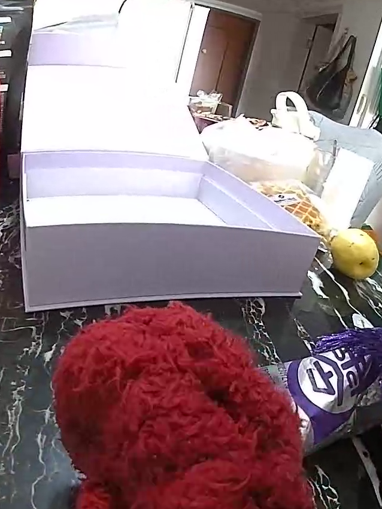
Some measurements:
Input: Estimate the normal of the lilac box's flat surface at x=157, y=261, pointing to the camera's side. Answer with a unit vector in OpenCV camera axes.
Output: (0.39, 0.44, -0.81)
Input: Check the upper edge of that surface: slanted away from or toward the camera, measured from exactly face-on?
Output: toward the camera
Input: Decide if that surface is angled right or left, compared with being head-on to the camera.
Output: right
